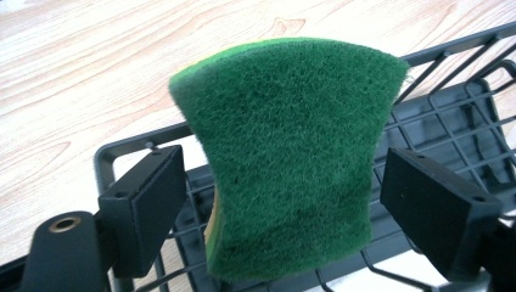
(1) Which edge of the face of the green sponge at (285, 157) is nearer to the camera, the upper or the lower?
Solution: the upper edge
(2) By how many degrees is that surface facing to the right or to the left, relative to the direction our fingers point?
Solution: to the right by 10 deg
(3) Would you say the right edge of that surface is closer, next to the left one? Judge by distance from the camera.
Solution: no
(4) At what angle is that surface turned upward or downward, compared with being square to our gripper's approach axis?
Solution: downward by 4 deg
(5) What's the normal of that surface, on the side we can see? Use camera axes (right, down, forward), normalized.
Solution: (0.17, 0.35, -0.92)
